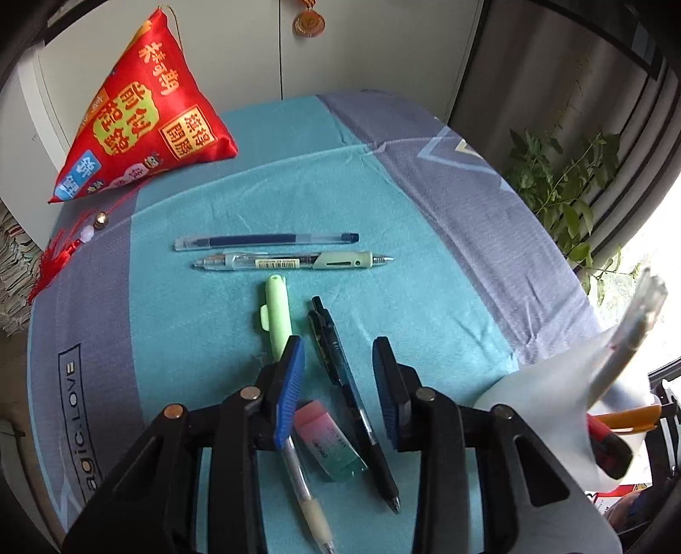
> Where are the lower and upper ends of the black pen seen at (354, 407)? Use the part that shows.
(398, 513) and (313, 297)
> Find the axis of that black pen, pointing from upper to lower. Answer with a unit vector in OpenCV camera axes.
[0.34, 0.84, -0.43]
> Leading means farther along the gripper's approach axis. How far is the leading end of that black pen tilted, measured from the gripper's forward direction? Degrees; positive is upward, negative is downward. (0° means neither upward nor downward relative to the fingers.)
48
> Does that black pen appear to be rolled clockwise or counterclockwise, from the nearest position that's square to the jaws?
Counterclockwise.
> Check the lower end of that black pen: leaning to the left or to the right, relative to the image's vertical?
To the right.
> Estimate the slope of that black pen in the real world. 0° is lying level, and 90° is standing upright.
1 degree.
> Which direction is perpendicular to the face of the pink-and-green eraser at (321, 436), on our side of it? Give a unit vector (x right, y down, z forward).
[0.09, -0.57, -0.82]
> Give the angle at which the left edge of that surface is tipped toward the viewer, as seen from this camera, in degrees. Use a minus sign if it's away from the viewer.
1
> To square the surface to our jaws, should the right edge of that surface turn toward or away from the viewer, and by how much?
Turn it toward the viewer by 4 degrees.
